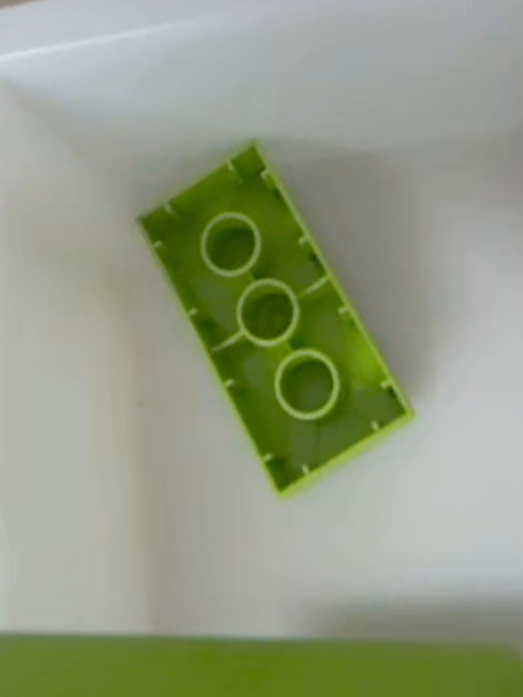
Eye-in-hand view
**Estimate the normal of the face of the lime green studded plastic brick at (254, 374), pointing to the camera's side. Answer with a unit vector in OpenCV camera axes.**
(-0.10, -0.10, -0.99)

